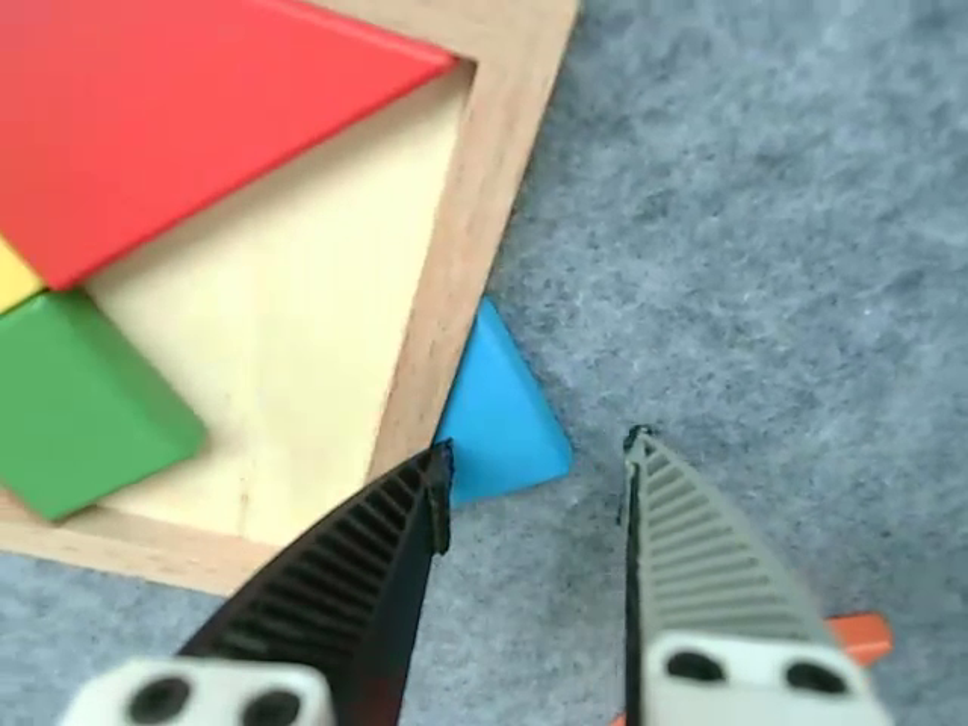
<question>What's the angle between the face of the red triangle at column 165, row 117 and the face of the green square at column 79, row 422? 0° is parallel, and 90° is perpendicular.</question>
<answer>1 deg.</answer>
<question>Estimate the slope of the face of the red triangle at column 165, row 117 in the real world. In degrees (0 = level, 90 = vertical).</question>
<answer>1 deg.</answer>
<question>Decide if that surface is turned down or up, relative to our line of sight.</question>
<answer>Down.</answer>
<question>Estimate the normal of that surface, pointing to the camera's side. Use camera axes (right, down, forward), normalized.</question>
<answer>(-0.04, 0.50, -0.87)</answer>
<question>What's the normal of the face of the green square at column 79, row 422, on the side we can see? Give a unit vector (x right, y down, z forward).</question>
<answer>(-0.02, 0.51, -0.86)</answer>
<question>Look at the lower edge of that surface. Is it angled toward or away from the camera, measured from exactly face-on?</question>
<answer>Away.</answer>
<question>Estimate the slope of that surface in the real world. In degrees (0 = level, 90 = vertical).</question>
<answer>2 deg.</answer>
